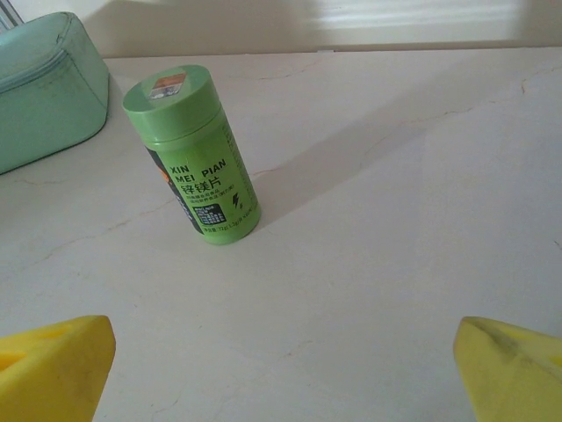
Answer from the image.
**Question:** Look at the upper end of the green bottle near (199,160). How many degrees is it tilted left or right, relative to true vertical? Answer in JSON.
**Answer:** {"direction": "right", "degrees": 1}

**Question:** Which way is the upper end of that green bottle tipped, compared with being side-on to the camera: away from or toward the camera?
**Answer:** toward

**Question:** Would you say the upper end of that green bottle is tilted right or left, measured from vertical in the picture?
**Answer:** left

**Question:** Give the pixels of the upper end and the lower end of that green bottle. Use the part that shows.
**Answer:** (160,72) and (235,241)

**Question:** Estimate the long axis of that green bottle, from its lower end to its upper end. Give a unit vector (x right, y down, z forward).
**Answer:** [-0.20, -0.71, -0.67]

